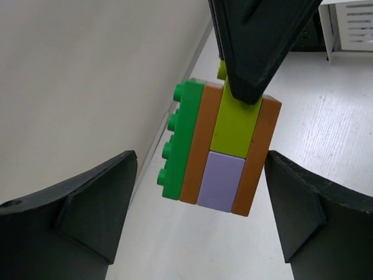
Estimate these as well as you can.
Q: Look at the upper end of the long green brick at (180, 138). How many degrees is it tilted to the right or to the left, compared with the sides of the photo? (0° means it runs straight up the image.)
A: 12° to the right
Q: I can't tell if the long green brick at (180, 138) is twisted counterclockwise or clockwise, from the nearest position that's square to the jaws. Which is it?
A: clockwise
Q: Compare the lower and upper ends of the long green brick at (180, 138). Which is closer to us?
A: the upper end
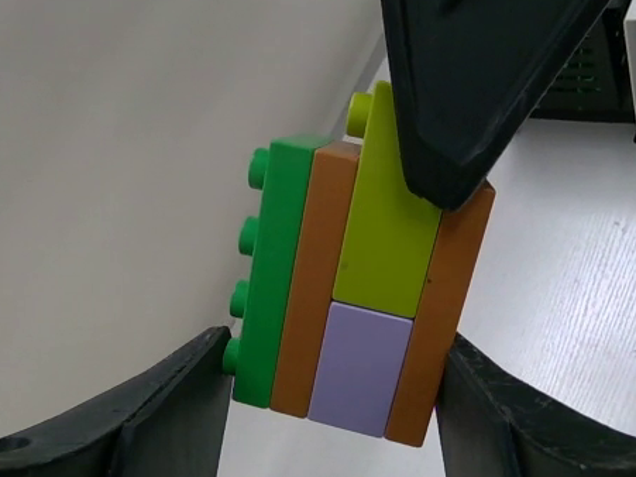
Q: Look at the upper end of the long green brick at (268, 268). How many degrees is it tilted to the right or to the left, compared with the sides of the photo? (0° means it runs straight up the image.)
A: 9° to the right
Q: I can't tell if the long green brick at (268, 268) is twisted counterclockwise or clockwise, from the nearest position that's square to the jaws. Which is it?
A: clockwise
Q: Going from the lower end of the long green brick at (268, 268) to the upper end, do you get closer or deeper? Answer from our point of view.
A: closer
